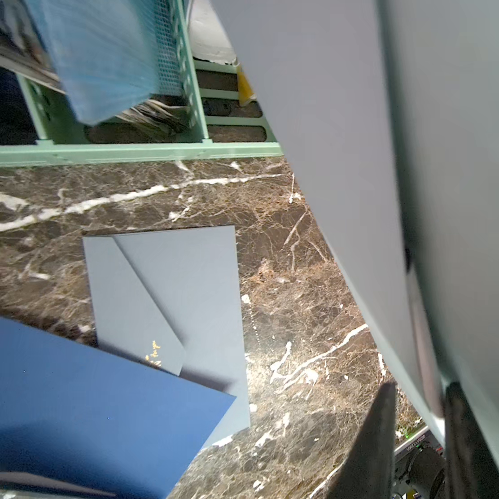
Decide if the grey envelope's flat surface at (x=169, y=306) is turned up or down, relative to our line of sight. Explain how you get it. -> Normal (right, down, forward): (0.23, 0.14, -0.96)
Result: down
